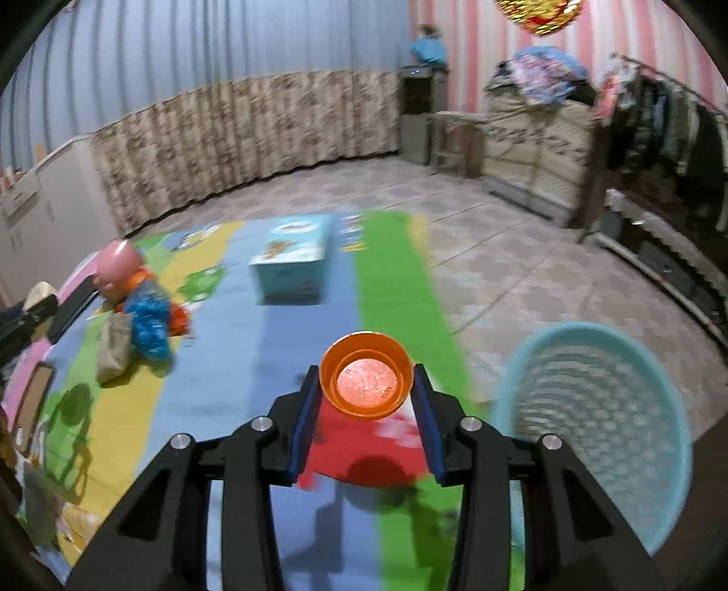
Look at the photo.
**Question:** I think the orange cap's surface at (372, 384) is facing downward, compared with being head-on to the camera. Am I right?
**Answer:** No.

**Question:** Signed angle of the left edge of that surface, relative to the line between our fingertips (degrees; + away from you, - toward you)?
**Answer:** 3

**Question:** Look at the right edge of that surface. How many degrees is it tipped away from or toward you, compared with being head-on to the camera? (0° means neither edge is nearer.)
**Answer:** 2 deg toward me.

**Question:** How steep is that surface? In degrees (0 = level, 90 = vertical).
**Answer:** 11 deg.

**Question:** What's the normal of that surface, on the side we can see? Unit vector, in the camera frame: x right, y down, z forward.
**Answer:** x=-0.05, y=-0.63, z=-0.78

